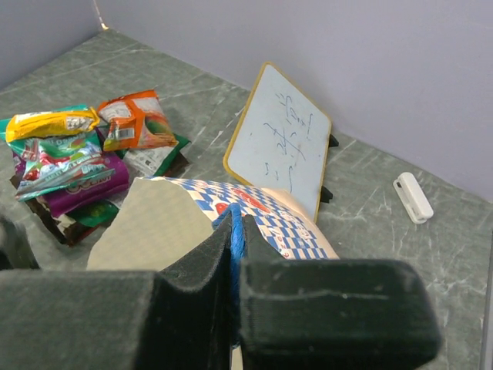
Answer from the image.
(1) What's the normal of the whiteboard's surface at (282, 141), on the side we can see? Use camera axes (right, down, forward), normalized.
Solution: (0.60, -0.31, -0.74)
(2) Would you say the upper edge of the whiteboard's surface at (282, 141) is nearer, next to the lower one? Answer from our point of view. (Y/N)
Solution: N
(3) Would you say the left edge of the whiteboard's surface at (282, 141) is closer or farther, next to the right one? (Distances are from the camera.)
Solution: closer
